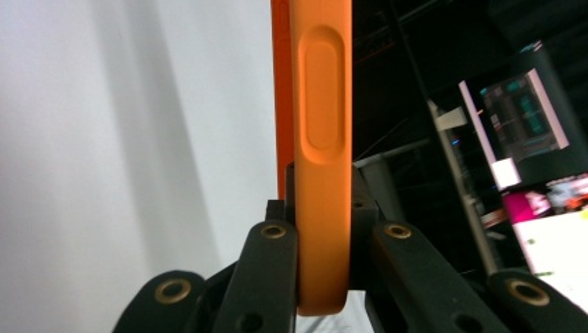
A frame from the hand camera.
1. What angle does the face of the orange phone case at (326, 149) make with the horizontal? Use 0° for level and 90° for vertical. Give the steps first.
Normal (right, down, forward): [0.00, 0.20, -0.98]
Up: [0.82, -0.30, -0.49]
Result: 65°
